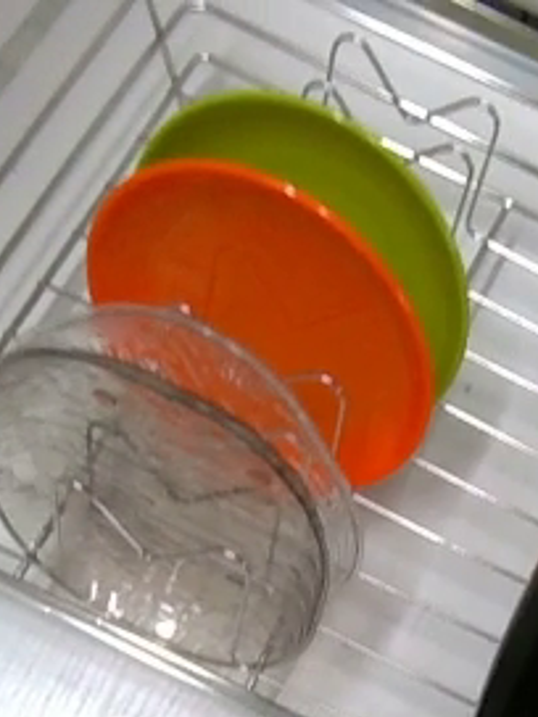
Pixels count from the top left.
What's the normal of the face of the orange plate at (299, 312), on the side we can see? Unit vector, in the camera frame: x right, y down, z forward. (-0.48, 0.54, -0.69)
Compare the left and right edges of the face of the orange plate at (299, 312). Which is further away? The left edge
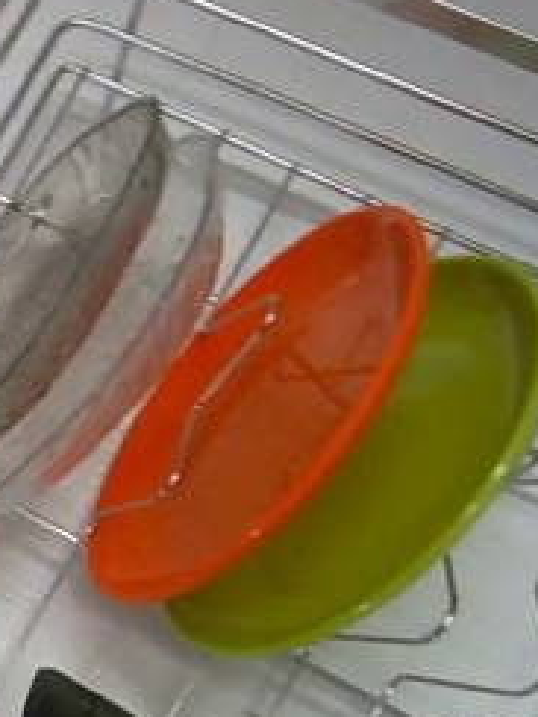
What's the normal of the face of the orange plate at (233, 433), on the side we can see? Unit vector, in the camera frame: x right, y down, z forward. (-0.71, -0.58, -0.39)
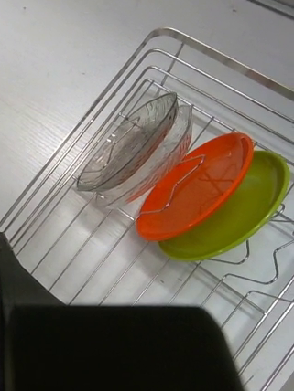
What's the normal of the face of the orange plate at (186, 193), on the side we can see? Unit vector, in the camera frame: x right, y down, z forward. (-0.67, -0.64, -0.38)
